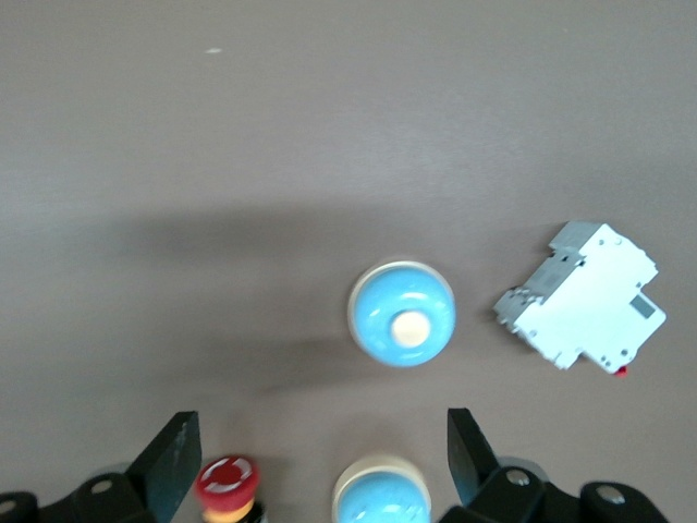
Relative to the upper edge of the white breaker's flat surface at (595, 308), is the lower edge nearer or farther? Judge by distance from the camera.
farther

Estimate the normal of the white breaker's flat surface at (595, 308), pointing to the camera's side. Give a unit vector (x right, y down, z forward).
[0.01, 0.15, -0.99]

